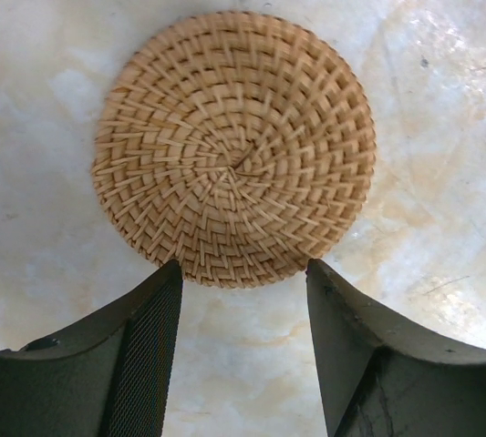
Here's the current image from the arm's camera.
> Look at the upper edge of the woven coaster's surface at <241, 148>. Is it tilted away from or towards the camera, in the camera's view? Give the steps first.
Normal (right, down, forward): x=-0.01, y=0.33, z=-0.94
Result: Towards the camera.
